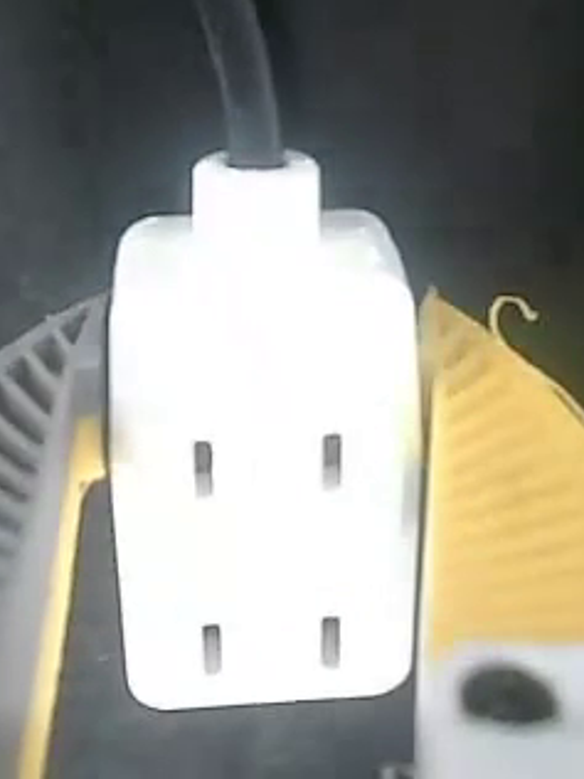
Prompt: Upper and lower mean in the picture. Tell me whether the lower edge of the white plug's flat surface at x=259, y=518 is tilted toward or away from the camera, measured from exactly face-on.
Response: away from the camera

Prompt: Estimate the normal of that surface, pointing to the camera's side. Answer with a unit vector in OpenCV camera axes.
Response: x=0.03, y=0.45, z=-0.89

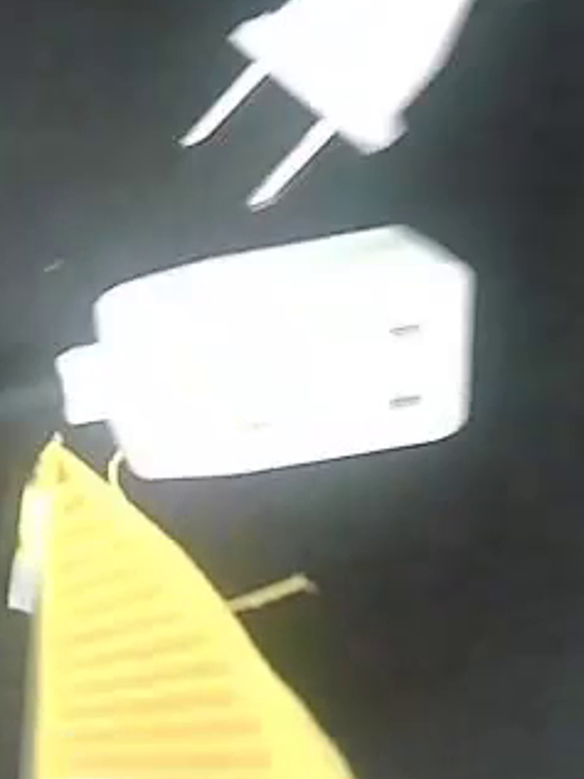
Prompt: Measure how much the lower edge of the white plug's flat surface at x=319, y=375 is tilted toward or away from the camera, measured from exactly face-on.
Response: away from the camera by 25°

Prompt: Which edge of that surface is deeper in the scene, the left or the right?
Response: the right edge

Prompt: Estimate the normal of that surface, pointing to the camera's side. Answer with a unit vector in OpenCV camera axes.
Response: x=0.30, y=0.41, z=-0.86

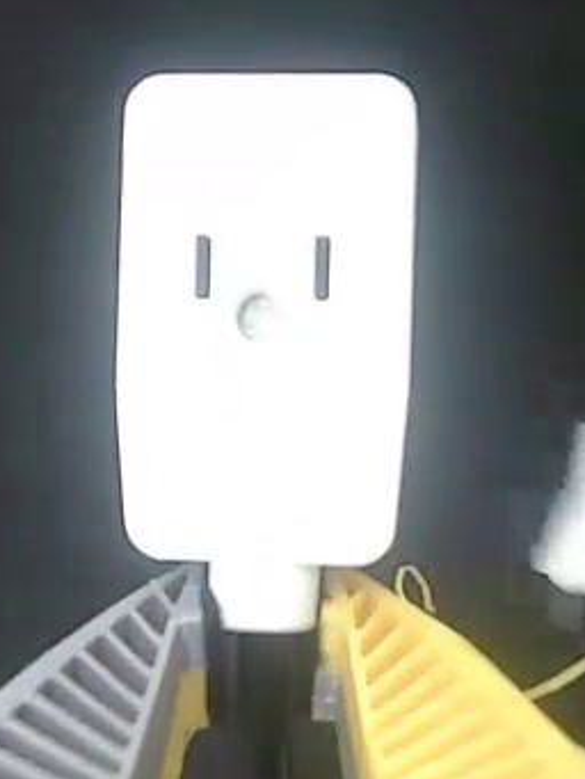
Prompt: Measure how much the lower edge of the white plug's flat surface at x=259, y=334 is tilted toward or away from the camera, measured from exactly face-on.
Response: 0°

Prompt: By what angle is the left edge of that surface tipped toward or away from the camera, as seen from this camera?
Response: away from the camera by 5°

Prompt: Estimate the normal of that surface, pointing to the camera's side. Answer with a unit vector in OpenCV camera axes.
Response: x=-0.06, y=0.05, z=-1.00

